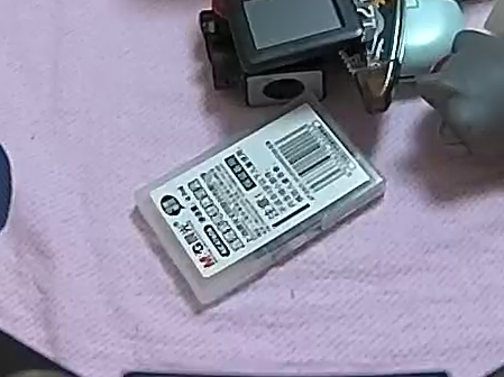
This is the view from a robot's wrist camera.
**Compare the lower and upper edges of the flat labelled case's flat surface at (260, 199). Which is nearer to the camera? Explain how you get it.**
Normal (right, down, forward): (-0.08, -0.44, -0.90)
Result: The lower edge

